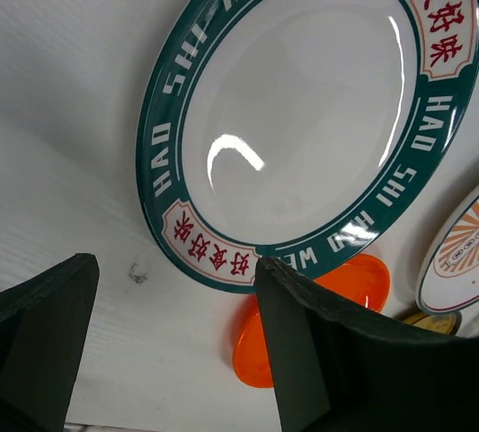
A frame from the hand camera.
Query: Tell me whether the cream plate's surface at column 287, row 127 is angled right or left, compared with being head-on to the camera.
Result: right
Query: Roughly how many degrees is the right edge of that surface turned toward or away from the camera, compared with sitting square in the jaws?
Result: 21° away from the camera
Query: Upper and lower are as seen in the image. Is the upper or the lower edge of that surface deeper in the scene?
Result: the lower edge
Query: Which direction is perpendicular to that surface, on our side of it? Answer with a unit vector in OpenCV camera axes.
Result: [0.47, 0.50, -0.73]
